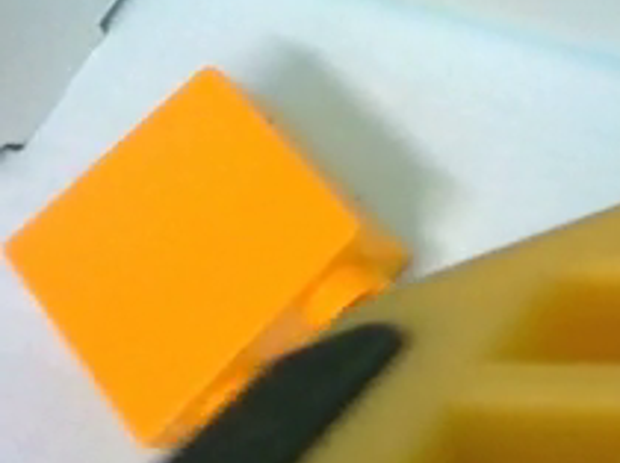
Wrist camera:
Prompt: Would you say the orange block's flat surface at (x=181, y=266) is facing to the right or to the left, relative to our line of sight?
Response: left

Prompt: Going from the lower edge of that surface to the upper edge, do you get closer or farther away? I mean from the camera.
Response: farther away

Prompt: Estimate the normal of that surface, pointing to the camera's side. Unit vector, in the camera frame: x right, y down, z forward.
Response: [-0.39, -0.26, -0.88]

